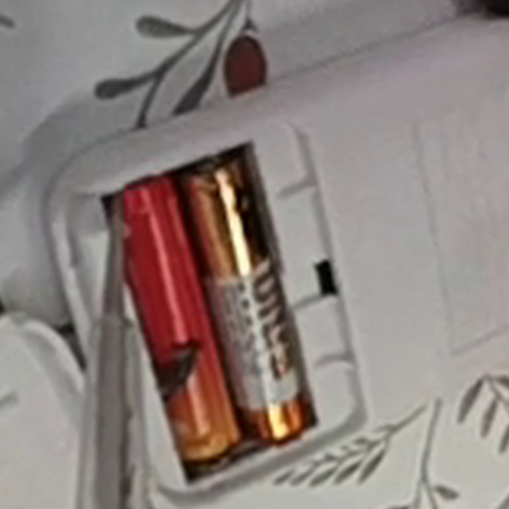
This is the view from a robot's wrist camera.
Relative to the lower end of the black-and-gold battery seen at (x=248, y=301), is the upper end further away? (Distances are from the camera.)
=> No.
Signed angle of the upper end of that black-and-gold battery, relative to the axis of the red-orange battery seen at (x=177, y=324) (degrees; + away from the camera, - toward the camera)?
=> 2
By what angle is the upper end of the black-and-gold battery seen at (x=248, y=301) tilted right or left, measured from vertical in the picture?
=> Left by 12°.
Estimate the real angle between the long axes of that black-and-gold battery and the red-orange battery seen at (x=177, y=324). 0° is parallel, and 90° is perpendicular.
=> 2°.
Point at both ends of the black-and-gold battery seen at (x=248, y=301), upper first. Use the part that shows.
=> (x=215, y=157) and (x=278, y=445)
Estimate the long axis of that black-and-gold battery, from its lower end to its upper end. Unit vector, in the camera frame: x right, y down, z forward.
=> [-0.20, -0.92, -0.33]
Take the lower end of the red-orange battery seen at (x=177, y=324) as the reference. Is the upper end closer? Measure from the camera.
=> Yes.
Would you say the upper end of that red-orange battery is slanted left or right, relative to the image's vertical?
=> Left.
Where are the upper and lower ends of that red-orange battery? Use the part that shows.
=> (x=140, y=182) and (x=213, y=465)
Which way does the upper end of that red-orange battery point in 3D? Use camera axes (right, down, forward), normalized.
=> [-0.20, -0.91, -0.37]
